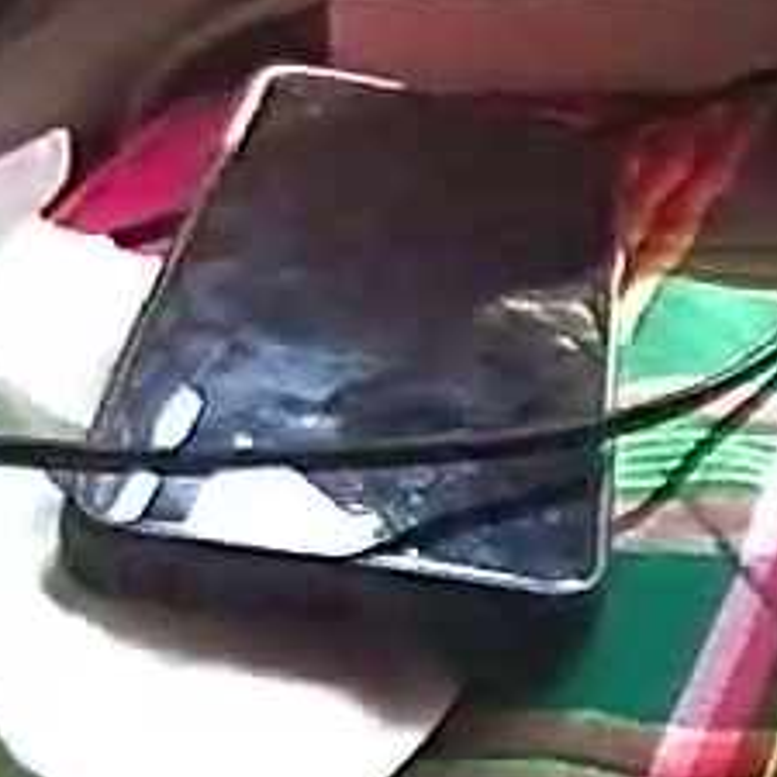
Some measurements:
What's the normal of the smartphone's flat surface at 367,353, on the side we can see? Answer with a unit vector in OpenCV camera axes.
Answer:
[0.16, -0.86, -0.48]
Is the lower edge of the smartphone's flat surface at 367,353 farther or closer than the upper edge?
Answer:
Closer
